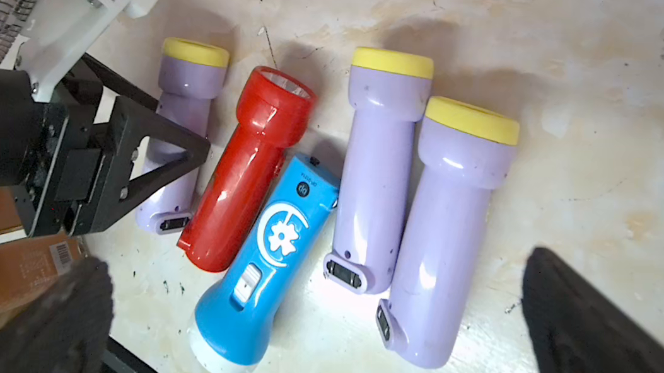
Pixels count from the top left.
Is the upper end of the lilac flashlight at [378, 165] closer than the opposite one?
Yes.
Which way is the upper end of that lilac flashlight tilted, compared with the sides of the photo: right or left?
Right.
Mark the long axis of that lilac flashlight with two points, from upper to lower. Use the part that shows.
[398, 51] and [357, 292]
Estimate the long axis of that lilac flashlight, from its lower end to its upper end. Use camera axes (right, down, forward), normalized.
[0.19, -0.94, -0.28]
